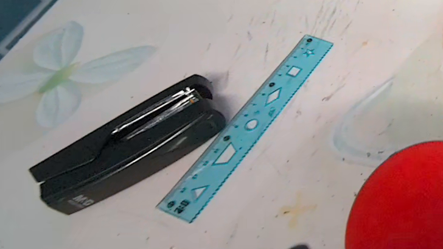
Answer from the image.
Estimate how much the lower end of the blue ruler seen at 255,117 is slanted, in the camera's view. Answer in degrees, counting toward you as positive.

15

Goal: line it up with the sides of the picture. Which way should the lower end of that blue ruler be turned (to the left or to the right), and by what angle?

turn it 40 degrees to the right

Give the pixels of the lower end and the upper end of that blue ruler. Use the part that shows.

173,217 and 322,37

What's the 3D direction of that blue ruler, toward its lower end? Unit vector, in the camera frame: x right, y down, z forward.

x=-0.60, y=0.77, z=-0.20

